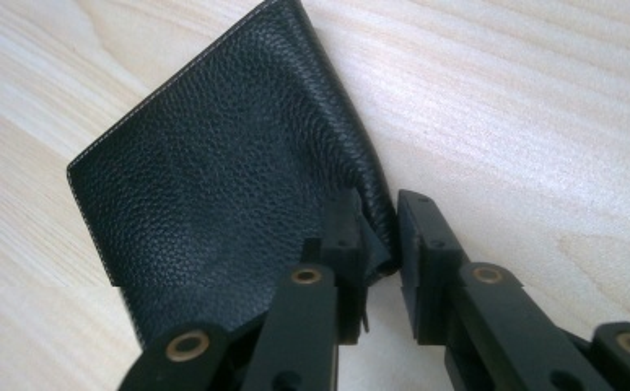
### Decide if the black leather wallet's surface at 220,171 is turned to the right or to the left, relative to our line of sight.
left

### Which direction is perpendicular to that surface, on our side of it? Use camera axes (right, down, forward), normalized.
x=-0.30, y=0.02, z=-0.95

